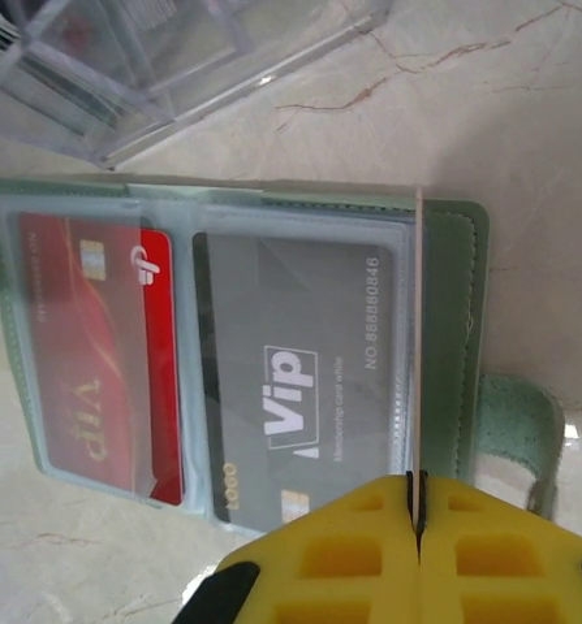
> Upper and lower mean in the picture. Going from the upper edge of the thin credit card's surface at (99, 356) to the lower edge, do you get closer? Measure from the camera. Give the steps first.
Normal (right, down, forward): [-0.52, 0.24, -0.82]
Result: no
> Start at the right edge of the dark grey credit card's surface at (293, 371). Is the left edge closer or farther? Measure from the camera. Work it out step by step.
Normal (right, down, forward): [-0.50, 0.24, -0.83]
Result: farther
